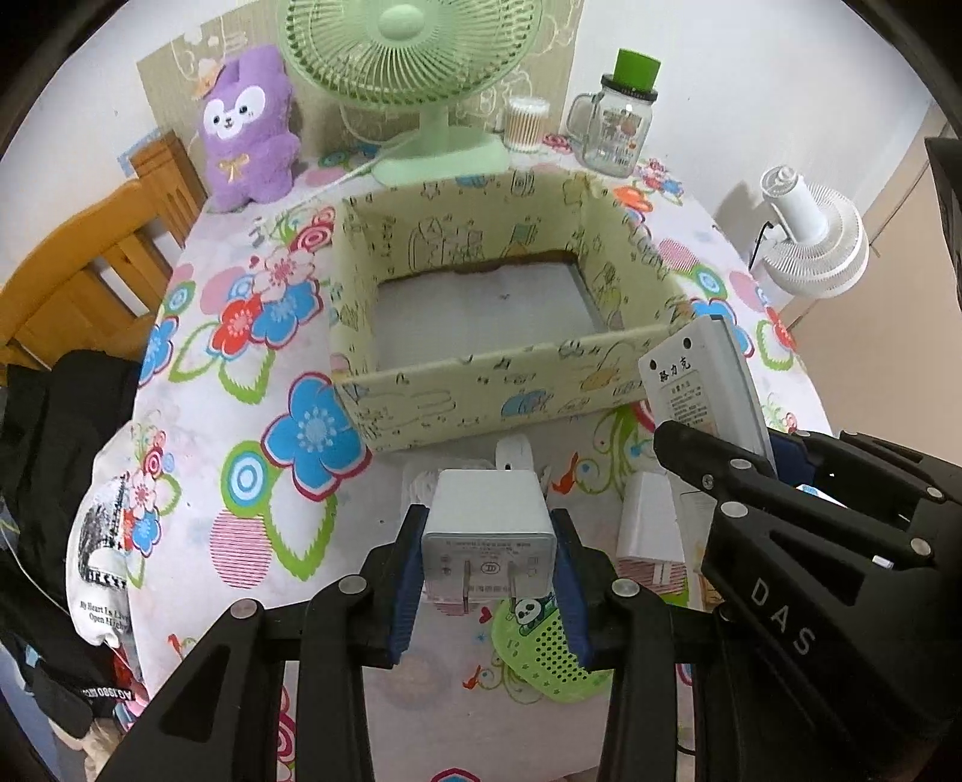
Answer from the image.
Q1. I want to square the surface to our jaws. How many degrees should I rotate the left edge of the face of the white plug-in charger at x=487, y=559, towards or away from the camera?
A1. Turn it 2° towards the camera.

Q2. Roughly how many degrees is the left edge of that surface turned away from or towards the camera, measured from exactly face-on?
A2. 1° away.

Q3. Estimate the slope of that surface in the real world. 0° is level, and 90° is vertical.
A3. 39°.

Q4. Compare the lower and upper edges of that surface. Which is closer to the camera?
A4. Upper.

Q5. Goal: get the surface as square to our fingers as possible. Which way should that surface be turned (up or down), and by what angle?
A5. Turn it 1° up.

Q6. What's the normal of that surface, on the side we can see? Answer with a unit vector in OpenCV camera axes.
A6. (-0.03, 0.21, -0.98)

